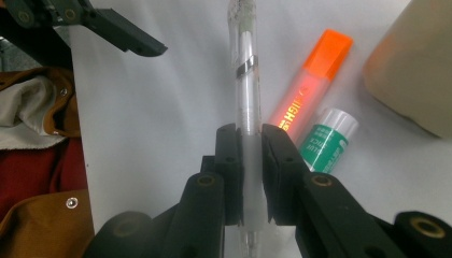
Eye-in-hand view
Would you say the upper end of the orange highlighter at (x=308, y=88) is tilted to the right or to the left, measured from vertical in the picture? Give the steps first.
Ends: upper (x=340, y=33); lower (x=280, y=135)
Result: Right.
